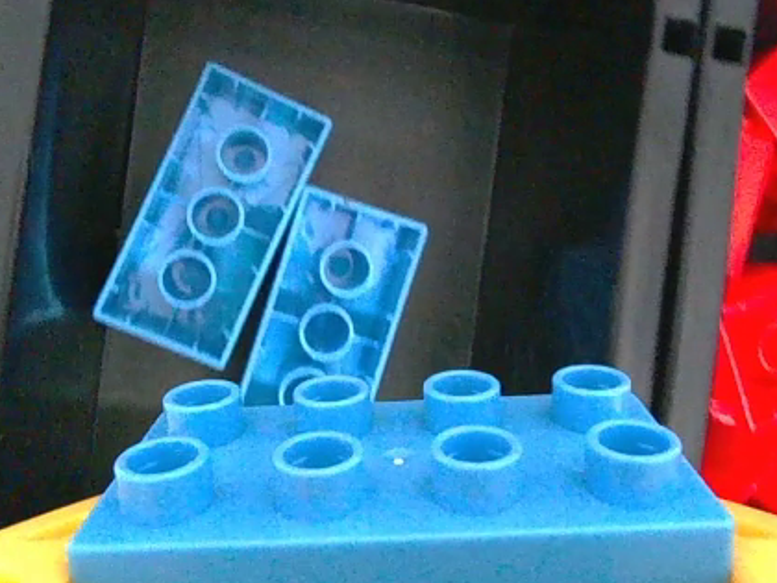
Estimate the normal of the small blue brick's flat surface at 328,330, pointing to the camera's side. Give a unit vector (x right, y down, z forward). [0.19, 0.07, -0.98]
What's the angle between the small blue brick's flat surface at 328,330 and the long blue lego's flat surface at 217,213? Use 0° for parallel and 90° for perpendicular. 2°.
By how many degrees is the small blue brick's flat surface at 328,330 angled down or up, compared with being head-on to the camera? 7° down.
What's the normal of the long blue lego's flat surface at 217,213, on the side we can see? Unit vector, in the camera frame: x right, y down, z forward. [0.18, 0.04, -0.98]
